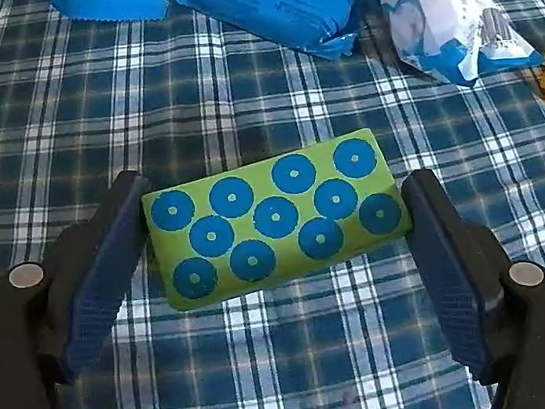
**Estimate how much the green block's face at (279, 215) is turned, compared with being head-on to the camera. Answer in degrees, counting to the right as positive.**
4

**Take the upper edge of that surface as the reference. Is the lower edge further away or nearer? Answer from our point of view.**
Nearer

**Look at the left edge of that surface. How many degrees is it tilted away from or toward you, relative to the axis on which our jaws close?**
3° toward

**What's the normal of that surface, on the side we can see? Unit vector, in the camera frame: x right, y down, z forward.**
[0.05, -0.20, -0.98]

